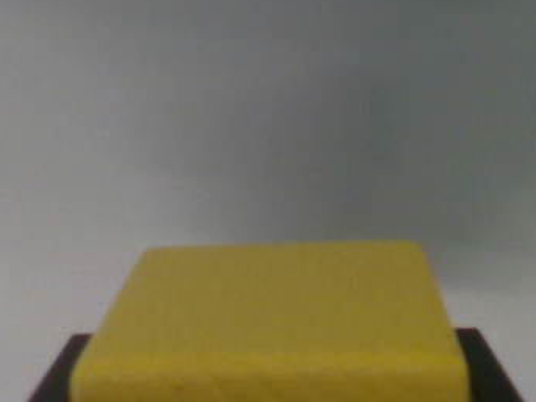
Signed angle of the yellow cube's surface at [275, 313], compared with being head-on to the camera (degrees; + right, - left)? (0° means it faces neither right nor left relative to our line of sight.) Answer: -5
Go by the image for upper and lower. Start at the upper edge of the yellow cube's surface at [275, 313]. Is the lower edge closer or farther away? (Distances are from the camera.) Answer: closer
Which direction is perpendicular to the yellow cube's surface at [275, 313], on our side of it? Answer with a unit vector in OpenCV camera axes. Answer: x=-0.04, y=-0.94, z=-0.35
